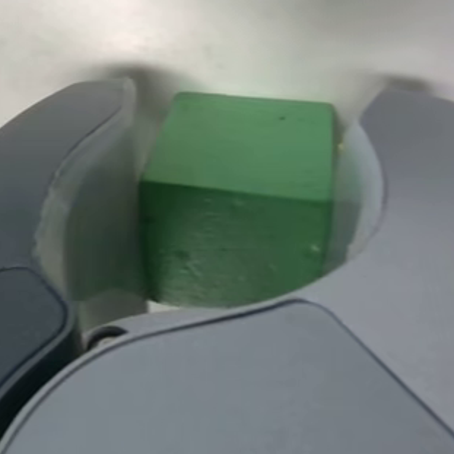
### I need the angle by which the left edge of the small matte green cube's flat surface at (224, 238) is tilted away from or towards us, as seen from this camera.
11 degrees away

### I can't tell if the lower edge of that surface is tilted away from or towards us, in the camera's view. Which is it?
Away

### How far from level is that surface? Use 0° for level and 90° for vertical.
9 degrees

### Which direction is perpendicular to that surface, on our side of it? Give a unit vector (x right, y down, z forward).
[-0.15, 0.54, -0.83]

